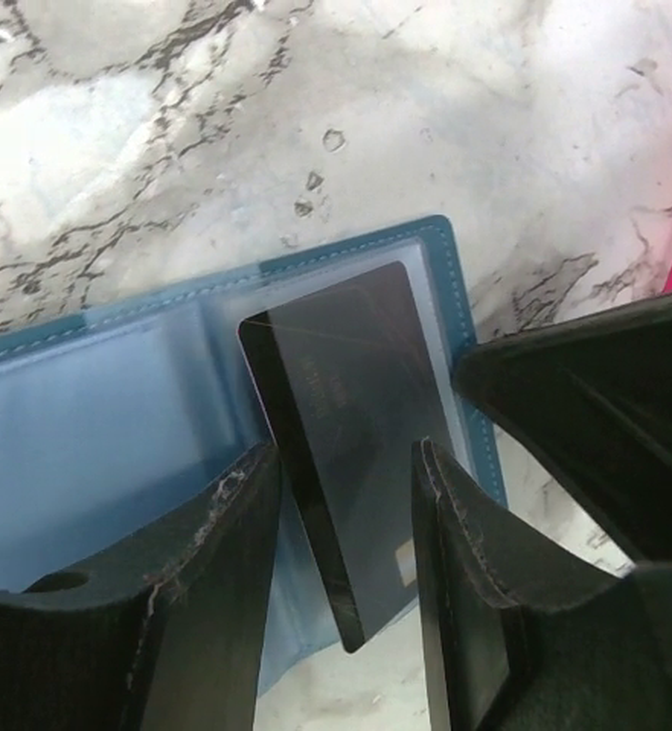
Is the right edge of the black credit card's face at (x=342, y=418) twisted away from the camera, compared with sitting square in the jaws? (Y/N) Y
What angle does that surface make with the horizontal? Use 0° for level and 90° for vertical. 7 degrees
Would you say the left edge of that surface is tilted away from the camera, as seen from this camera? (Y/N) N
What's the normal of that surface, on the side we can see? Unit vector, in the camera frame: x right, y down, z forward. (0.53, 0.01, -0.85)
